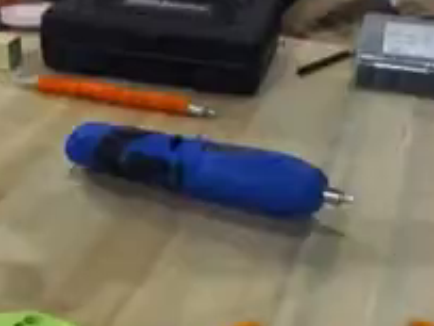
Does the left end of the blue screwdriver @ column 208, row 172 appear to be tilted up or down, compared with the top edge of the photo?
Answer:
Up
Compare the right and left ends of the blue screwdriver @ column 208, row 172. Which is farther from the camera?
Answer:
Left
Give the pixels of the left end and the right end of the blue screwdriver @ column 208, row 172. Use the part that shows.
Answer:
column 67, row 140 and column 351, row 204
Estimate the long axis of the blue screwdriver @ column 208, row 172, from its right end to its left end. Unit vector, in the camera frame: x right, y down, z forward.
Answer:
x=-0.93, y=-0.21, z=0.31
